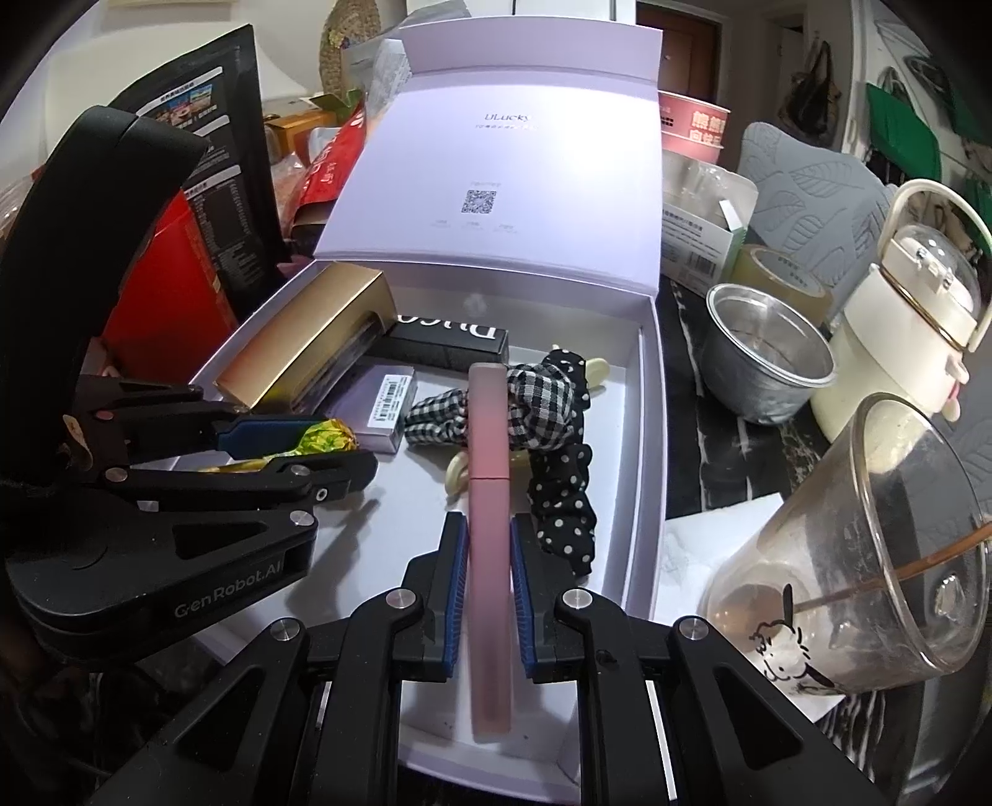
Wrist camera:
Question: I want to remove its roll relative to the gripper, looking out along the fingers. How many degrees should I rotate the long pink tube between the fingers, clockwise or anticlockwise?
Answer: 0 degrees

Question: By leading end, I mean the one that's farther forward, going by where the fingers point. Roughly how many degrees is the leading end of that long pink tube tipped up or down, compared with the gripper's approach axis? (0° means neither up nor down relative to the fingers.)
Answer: Up by 54 degrees

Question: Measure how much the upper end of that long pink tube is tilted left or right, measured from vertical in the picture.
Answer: 0 degrees

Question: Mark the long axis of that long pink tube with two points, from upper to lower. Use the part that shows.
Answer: (489,364) and (490,736)

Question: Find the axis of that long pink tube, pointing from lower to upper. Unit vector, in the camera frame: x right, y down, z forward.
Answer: (-0.01, -0.91, 0.41)

